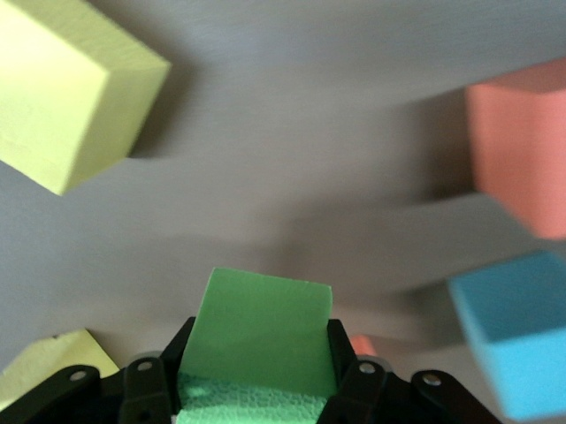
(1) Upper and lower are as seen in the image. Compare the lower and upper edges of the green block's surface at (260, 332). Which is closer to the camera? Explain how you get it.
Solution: Normal (right, down, forward): [0.08, -0.83, -0.55]
Result: lower
